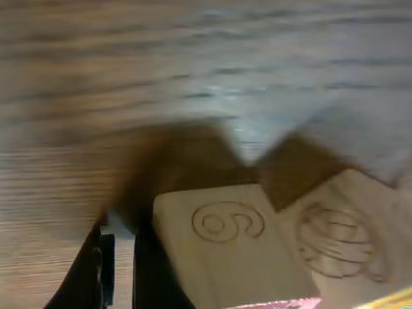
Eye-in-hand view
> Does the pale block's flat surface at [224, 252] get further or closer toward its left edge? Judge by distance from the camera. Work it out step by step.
Normal (right, down, forward): [0.25, -0.58, -0.77]
Result: Closer.
